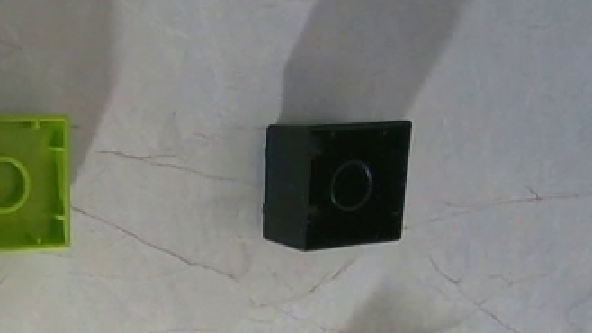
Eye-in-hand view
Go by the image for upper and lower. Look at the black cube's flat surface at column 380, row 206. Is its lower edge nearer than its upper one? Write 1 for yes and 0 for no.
0
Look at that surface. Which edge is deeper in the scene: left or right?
The right edge.
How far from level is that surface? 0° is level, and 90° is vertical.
1°.
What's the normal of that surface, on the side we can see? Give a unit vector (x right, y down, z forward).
(0.56, 0.09, -0.82)
